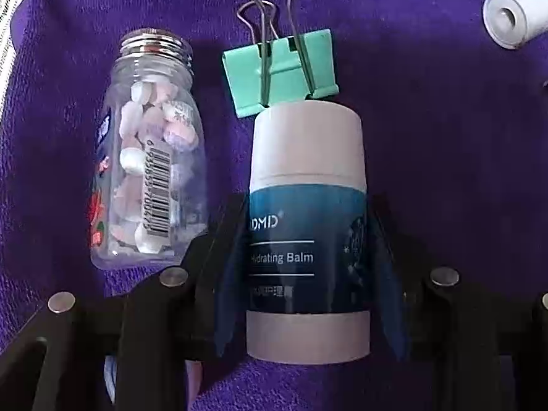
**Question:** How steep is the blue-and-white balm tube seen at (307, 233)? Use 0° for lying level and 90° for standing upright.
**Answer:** 1°

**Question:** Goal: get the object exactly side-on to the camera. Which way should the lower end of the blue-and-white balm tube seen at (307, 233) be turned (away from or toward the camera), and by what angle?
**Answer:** turn it 8° away from the camera

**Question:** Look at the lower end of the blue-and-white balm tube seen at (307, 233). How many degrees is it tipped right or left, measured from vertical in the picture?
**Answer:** 0°

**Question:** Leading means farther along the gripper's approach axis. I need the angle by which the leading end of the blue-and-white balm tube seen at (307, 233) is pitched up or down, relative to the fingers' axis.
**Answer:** 49° up

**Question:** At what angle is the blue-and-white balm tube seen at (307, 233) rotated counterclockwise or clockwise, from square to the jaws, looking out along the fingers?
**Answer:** 0°

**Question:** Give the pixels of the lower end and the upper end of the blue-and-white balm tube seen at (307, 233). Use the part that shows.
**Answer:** (307, 364) and (308, 100)

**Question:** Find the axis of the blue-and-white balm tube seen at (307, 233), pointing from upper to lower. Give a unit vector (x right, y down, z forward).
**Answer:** [-0.03, 0.98, -0.19]

